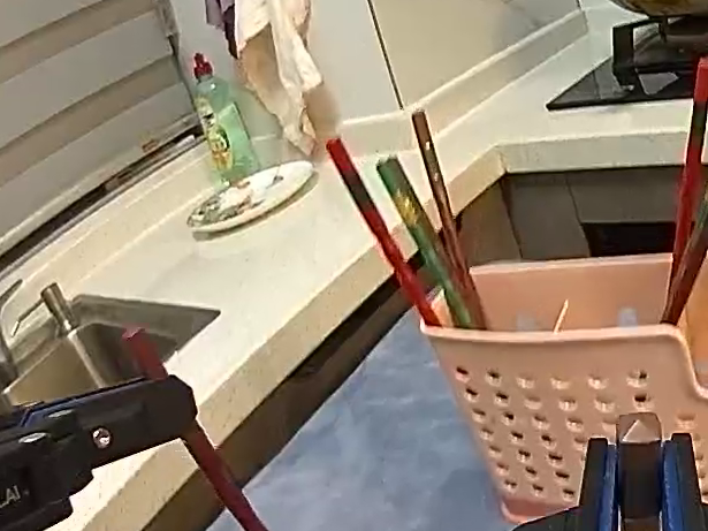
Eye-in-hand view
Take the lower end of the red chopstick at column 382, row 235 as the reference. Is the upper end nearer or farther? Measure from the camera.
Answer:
Nearer.
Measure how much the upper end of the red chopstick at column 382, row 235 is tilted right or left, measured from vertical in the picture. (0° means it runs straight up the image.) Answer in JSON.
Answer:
{"direction": "left", "degrees": 29}
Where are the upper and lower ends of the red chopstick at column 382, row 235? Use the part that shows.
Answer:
column 330, row 138 and column 437, row 329
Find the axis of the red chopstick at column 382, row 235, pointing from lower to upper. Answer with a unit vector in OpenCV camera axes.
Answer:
(-0.50, -0.82, -0.28)
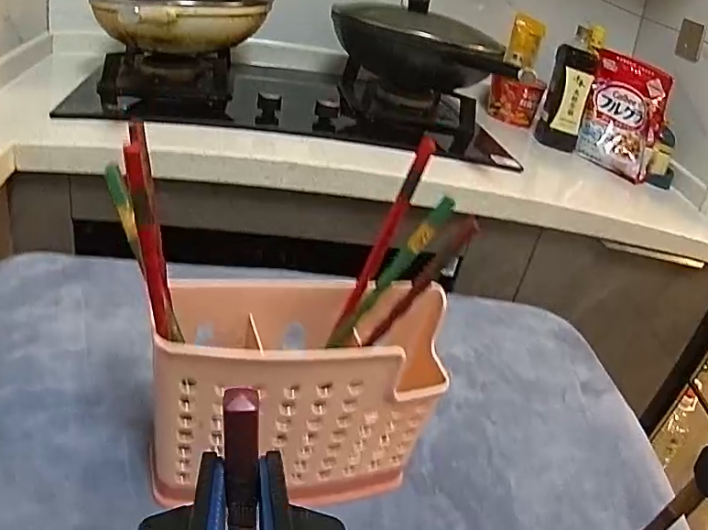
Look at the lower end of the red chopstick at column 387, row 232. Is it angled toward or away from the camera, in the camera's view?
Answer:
Away.
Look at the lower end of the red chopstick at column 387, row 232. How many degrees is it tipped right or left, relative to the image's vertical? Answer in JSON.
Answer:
{"direction": "left", "degrees": 26}
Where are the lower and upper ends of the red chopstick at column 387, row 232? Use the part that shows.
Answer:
column 341, row 327 and column 431, row 138
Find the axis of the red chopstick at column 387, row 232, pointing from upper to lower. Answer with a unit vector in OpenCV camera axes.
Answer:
(-0.42, 0.87, 0.27)
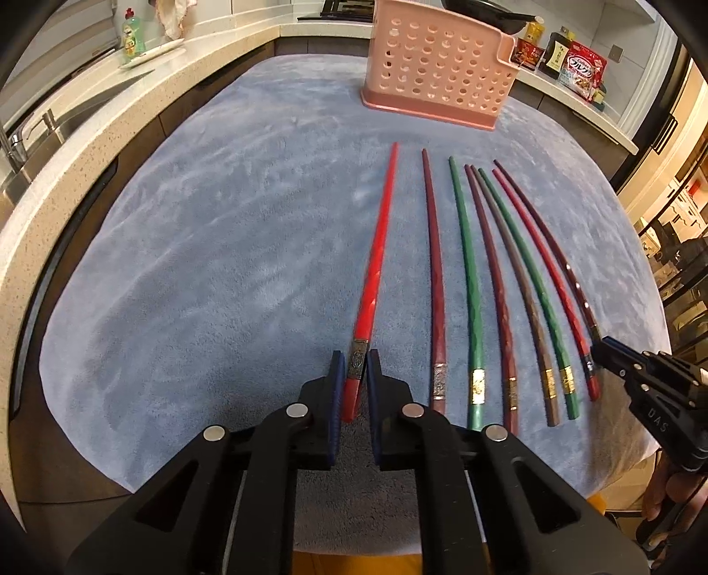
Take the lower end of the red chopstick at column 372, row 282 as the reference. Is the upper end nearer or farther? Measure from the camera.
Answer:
Farther.
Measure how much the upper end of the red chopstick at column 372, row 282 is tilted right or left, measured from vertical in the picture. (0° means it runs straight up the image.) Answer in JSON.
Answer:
{"direction": "right", "degrees": 10}
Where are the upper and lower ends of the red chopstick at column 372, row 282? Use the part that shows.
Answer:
column 396, row 142 and column 344, row 422
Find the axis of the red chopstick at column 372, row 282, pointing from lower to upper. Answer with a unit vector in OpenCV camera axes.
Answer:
(0.19, -0.86, 0.48)
